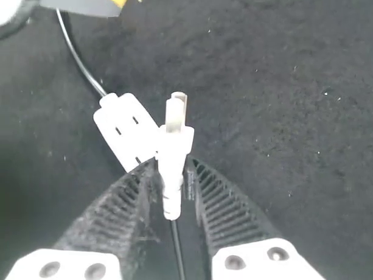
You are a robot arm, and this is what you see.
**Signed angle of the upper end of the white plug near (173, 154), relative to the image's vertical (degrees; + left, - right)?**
-3

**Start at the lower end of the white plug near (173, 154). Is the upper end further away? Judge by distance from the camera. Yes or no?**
no

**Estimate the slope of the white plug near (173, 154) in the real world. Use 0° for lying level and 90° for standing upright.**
36°

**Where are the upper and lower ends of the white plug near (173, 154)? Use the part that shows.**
(177, 92) and (169, 220)

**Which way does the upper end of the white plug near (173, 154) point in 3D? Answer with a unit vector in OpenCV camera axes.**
x=0.07, y=-0.88, z=-0.47

